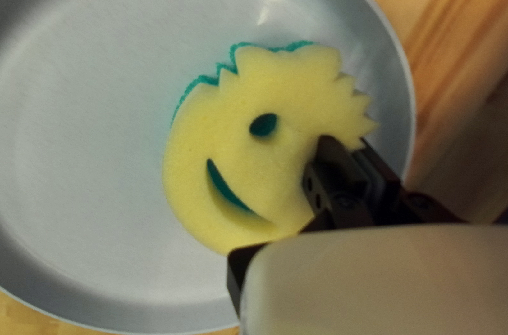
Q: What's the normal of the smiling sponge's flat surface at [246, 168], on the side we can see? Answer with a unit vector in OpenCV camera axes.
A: [0.18, 0.40, -0.90]
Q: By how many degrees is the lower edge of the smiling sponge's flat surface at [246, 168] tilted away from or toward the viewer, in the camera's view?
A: 24 degrees away.
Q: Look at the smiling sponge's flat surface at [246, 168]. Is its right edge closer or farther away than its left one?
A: Farther away.
